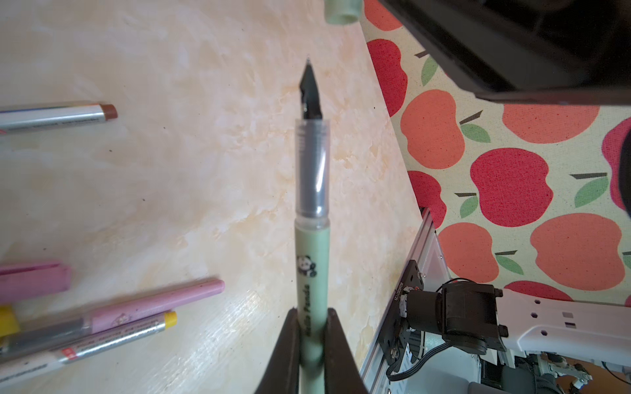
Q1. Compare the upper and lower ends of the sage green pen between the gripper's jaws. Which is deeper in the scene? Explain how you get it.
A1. Ends: upper (309,59); lower (312,393)
Axis, lower to upper (right, down, forward): [-0.01, -0.98, -0.22]
Result: Lower

